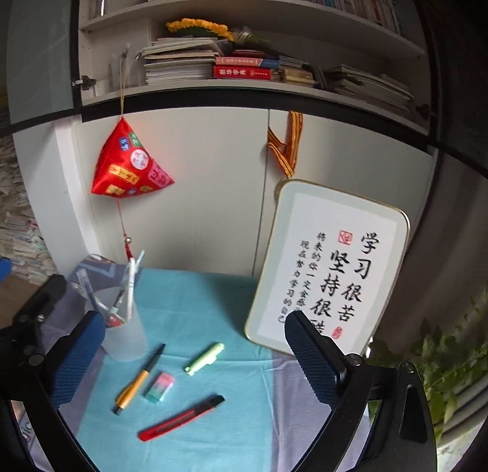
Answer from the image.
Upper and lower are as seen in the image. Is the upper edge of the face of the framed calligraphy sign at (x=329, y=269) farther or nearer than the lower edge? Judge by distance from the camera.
nearer
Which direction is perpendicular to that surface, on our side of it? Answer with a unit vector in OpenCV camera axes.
[-0.26, 0.09, -0.96]
